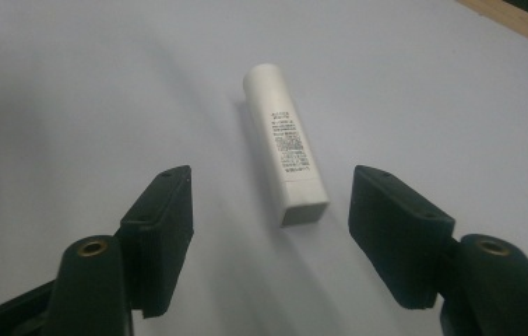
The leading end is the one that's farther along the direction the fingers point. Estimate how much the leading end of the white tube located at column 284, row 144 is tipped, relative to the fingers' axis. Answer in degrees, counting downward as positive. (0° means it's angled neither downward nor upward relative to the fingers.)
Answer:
-37
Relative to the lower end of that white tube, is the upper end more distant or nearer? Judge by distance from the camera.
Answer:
More distant.
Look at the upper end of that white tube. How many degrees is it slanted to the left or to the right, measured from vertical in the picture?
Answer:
Left by 20°.
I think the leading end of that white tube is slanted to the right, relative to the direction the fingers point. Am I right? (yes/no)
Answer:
No.
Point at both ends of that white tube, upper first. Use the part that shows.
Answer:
column 255, row 66 and column 312, row 222
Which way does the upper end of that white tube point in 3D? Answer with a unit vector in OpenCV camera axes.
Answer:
x=-0.24, y=-0.80, z=0.55
